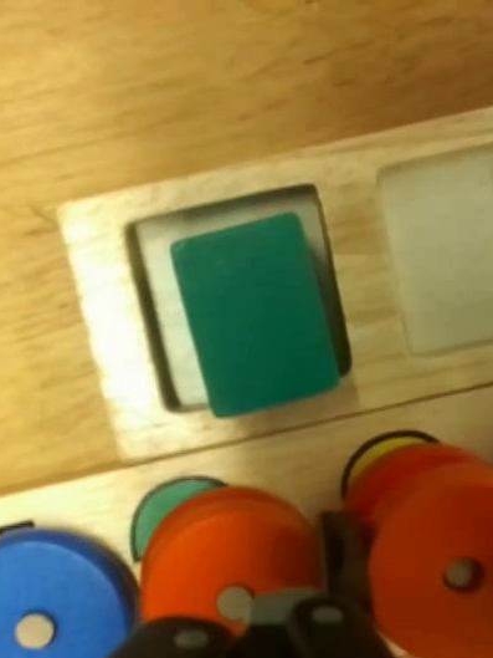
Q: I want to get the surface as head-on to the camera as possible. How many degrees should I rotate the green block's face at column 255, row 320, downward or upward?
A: turn it 2 deg upward
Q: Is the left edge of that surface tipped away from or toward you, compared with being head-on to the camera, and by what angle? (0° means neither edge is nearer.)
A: 1 deg toward me
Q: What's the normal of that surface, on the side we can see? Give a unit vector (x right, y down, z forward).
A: [0.01, 0.05, -1.00]
